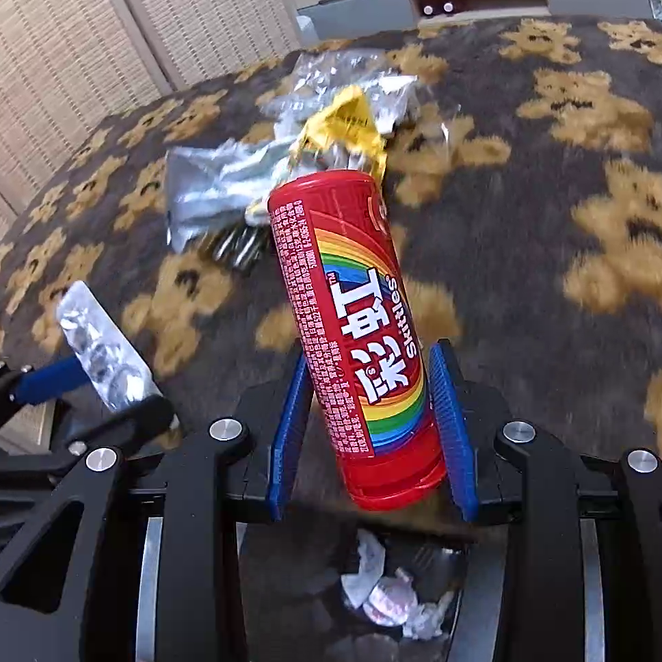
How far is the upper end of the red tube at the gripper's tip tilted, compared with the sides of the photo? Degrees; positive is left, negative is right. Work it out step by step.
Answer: Ends: upper <320, 172>; lower <403, 506>
Result: 14
